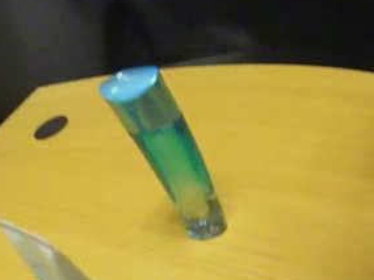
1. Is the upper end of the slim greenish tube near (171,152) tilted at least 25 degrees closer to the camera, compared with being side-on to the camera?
yes
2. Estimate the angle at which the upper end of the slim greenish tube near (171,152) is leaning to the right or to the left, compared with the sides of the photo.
to the left by 28 degrees
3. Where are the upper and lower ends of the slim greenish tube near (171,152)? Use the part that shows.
(122,71) and (210,237)
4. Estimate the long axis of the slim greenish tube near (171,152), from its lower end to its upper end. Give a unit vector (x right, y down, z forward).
x=-0.29, y=-0.74, z=-0.61
